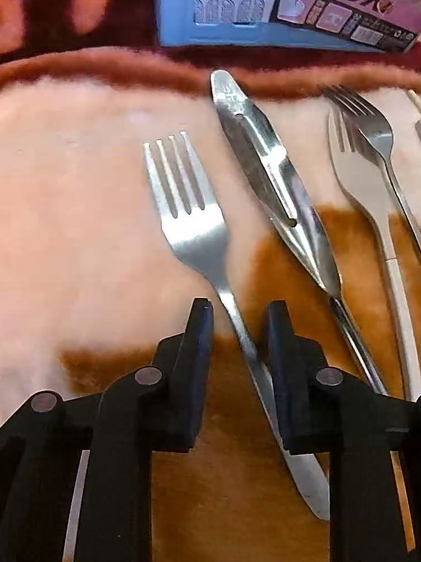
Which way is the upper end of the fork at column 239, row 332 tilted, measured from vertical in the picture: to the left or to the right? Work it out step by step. Ends: upper column 161, row 136; lower column 327, row 519
Result: To the left
